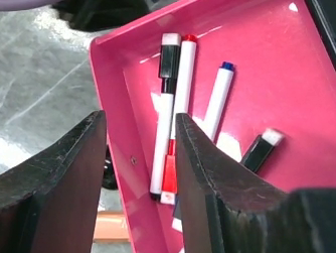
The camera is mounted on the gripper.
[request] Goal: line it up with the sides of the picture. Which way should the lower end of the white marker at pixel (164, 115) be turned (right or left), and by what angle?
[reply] Turn it 7 degrees right.
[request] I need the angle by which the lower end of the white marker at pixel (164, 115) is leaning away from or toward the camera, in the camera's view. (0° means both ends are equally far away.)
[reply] 3 degrees toward.
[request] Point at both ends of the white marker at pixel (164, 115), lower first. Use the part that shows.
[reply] (154, 200) and (174, 33)
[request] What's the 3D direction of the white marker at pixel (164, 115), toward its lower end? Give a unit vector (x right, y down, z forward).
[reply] x=-0.12, y=0.99, z=-0.02
